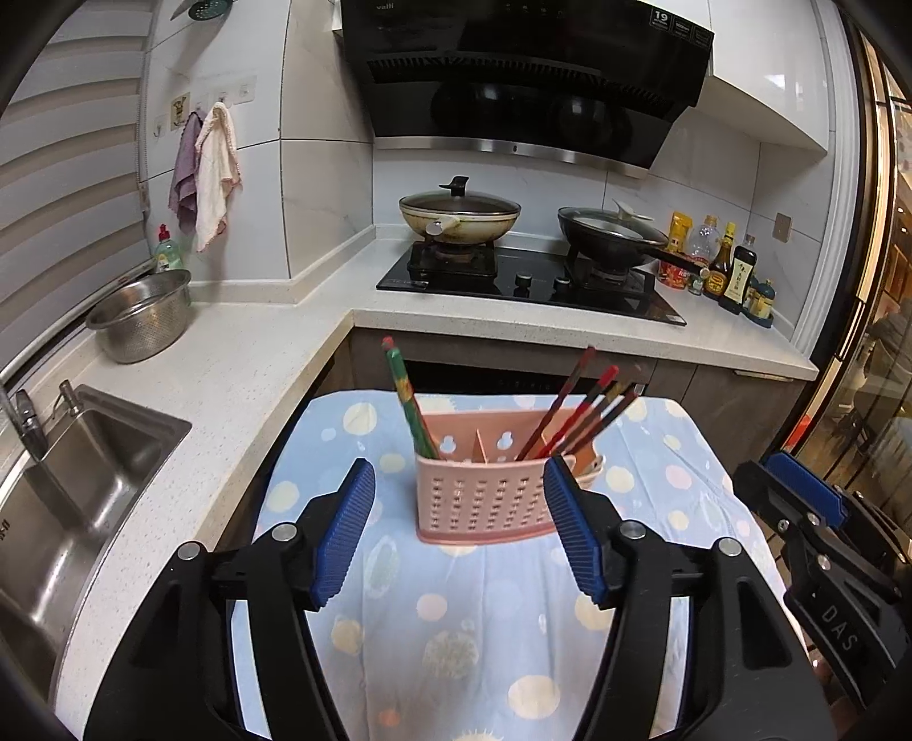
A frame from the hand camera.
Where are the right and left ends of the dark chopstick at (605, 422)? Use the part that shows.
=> (639, 388) and (570, 454)
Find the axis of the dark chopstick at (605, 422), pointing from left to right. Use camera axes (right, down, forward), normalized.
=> x=0.51, y=-0.70, z=-0.50
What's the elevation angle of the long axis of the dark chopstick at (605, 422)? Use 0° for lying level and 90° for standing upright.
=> 63 deg.
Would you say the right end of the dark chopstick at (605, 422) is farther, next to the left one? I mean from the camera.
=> No.
